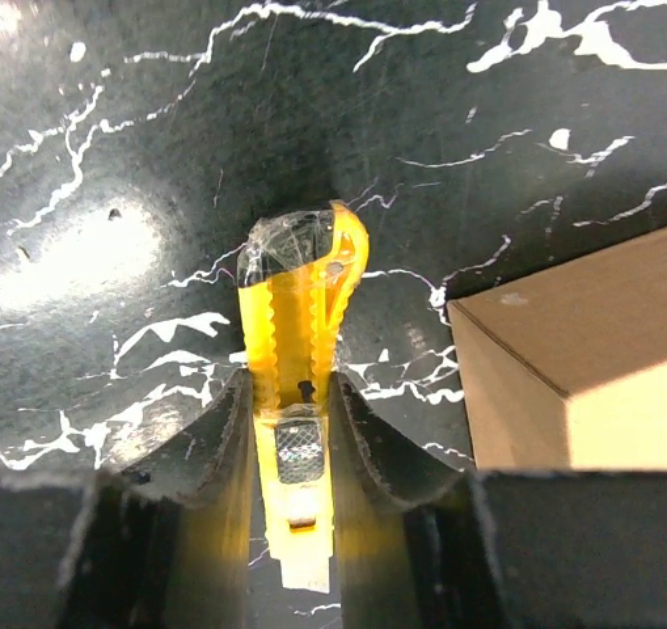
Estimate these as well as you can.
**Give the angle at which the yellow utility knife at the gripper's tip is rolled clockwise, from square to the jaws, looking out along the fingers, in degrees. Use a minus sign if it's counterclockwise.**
1

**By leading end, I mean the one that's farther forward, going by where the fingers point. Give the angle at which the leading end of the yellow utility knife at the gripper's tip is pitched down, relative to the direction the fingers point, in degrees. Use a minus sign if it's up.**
-69

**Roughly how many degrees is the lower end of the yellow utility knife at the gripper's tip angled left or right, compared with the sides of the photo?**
0°

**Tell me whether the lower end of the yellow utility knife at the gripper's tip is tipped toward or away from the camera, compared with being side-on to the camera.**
away

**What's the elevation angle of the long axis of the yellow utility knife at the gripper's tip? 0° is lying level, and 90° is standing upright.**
5°

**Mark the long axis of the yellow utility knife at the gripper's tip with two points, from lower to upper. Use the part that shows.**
[294, 590] and [296, 199]

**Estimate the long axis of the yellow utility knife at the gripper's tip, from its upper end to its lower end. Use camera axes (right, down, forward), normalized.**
(-0.04, 0.89, 0.46)

